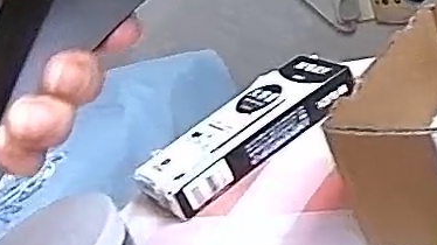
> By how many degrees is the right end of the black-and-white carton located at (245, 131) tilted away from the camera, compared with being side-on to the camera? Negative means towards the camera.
22
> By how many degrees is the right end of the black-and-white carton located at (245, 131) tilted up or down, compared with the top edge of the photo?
Up by 37 degrees.
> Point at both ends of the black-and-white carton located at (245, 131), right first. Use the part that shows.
(345, 59) and (149, 207)
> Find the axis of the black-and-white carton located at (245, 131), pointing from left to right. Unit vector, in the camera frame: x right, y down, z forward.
(0.78, -0.52, 0.36)
